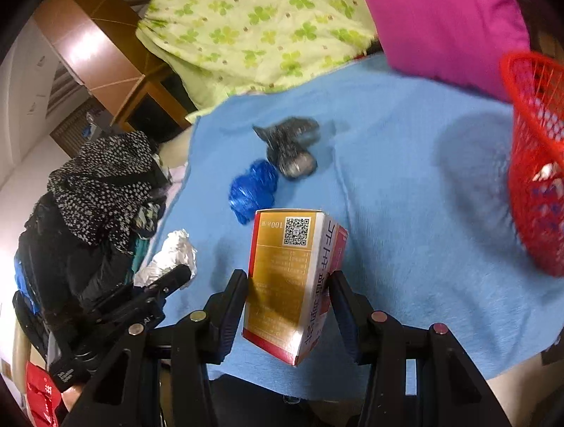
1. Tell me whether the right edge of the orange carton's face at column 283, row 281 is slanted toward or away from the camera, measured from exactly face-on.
toward
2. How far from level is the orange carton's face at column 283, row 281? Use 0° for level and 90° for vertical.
26°
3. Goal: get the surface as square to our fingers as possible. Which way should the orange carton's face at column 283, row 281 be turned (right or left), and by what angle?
turn it right by 34°
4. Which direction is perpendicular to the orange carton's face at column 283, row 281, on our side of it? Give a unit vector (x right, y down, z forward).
x=-0.54, y=-0.12, z=-0.83
